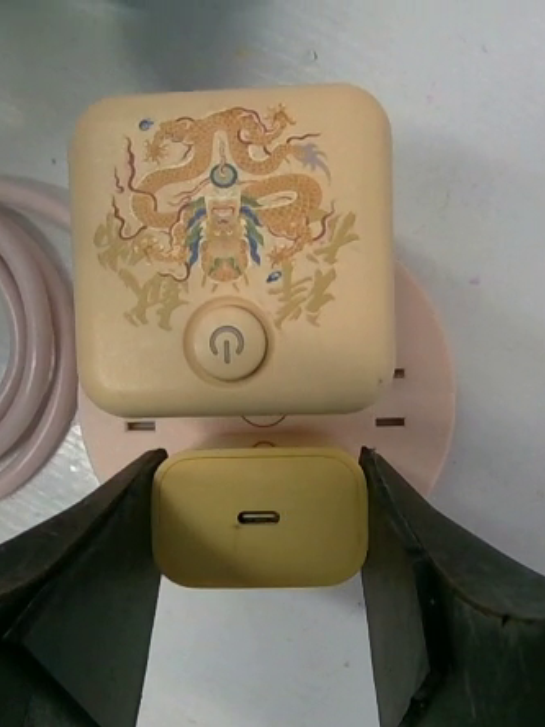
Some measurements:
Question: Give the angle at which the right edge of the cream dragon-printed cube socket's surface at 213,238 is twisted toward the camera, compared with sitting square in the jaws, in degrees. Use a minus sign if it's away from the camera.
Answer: 3

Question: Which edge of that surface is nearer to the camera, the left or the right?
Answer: Right.

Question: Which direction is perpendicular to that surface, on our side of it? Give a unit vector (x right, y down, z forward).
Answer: x=-0.08, y=-0.02, z=-1.00

